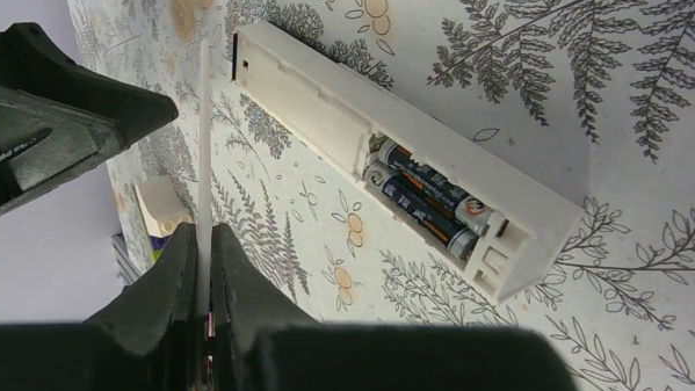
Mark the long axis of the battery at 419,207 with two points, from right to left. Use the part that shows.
472,252 and 371,165
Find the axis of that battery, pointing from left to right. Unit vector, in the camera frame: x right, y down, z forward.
(0.59, 0.59, -0.56)
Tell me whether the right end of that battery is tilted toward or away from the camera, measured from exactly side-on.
toward
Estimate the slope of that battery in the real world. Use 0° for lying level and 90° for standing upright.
3 degrees
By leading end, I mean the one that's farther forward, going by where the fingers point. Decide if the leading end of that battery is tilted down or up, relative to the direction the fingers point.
down
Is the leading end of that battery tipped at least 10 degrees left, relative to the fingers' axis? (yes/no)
yes
